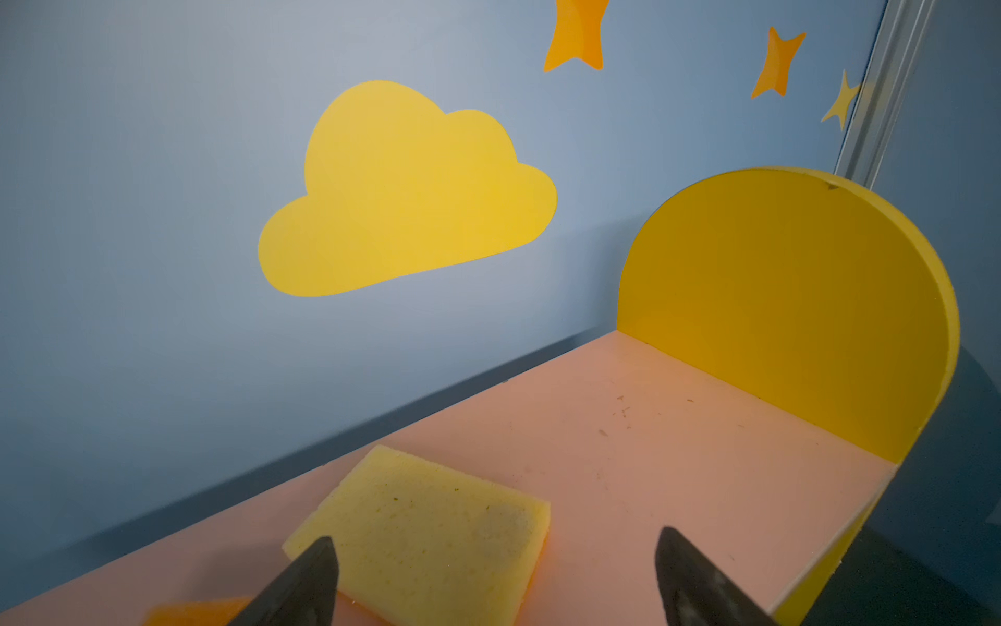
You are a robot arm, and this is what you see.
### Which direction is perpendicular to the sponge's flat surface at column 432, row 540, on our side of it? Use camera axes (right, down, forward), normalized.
(-0.09, -0.86, -0.51)

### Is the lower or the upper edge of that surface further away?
upper

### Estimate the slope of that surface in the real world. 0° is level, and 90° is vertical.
4°

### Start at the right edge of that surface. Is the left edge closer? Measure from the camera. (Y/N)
N

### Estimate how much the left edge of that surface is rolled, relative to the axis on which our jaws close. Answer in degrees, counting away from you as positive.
6

